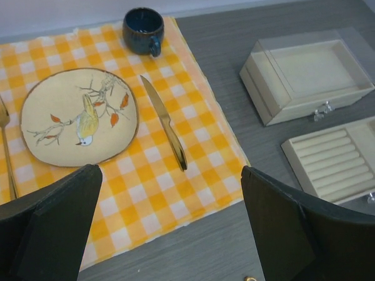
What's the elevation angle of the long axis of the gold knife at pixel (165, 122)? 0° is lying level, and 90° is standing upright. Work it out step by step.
Ends: upper (144, 74); lower (186, 170)
Axis, lower to upper (right, down, forward): [-0.40, -0.86, 0.32]
Up: [0.18, -0.41, -0.89]
Result: 0 degrees
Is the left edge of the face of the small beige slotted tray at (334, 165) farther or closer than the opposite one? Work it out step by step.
Normal (right, down, forward): [0.19, -0.41, -0.89]
Result: Closer
